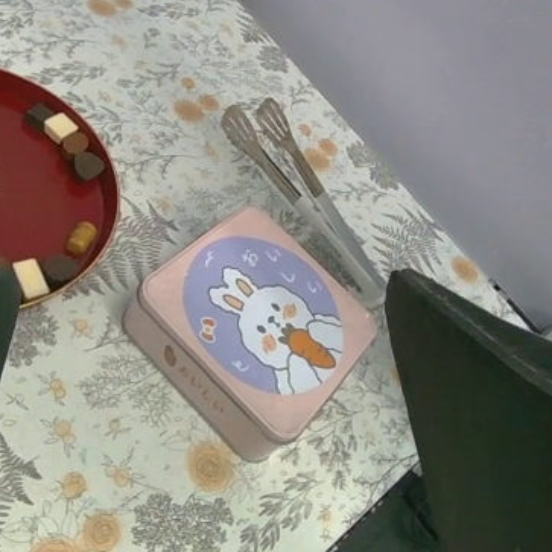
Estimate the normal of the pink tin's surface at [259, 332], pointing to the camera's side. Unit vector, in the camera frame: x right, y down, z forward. x=0.45, y=-0.52, z=-0.72
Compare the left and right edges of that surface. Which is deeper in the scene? right
